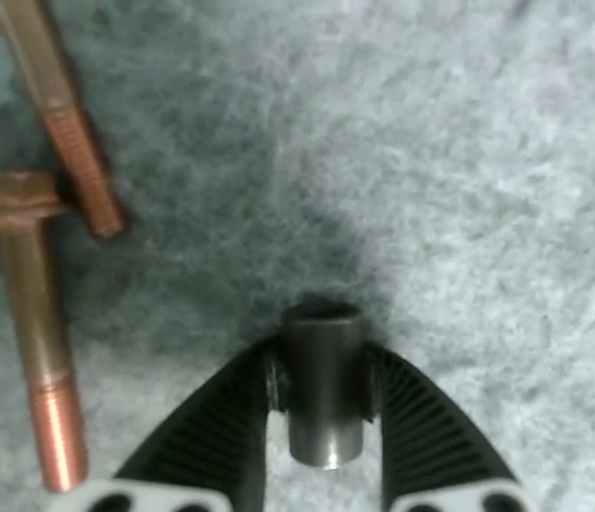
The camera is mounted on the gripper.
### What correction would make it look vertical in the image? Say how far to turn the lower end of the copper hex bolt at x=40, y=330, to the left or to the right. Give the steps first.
Ends: lower x=72, y=488; upper x=12, y=172
Result: turn it left by 11°

